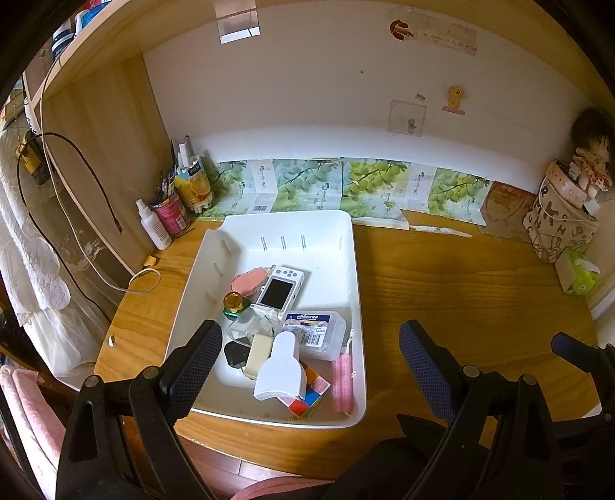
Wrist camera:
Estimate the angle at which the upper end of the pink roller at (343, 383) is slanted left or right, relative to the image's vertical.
0°.

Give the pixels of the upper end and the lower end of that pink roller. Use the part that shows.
(342, 352) and (343, 413)

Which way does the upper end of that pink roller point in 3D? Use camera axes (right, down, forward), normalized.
x=0.03, y=-0.82, z=0.57

